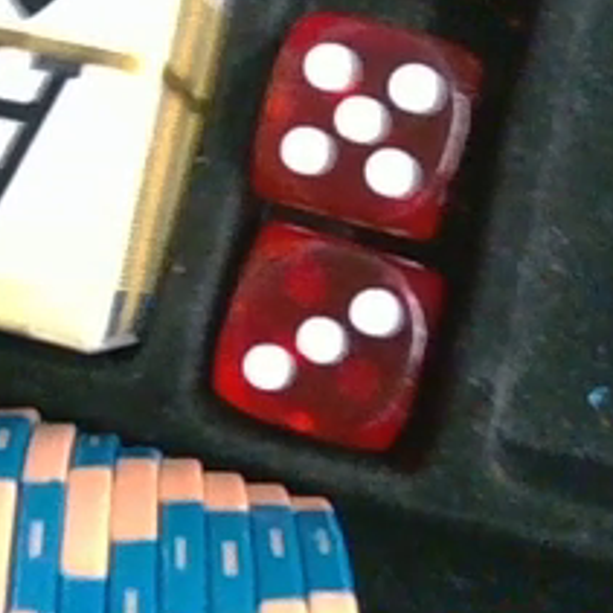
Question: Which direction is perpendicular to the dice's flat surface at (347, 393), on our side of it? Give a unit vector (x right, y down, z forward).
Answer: (-0.08, 0.08, -0.99)

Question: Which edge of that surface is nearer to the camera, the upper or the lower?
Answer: Upper.

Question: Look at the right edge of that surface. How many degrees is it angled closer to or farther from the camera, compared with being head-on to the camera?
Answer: 3° closer.

